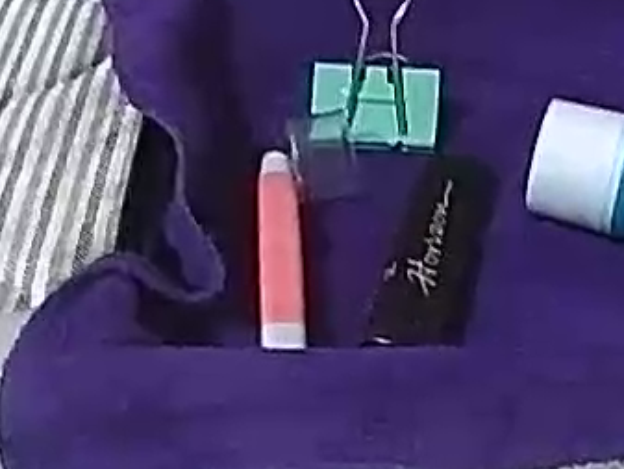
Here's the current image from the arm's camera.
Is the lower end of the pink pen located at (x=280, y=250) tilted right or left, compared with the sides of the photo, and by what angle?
1° right.

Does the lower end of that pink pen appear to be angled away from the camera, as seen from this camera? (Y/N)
N

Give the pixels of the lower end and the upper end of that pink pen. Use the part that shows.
(x=282, y=351) and (x=279, y=149)

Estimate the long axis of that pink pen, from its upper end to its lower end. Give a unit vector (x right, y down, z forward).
x=0.03, y=0.68, z=-0.73

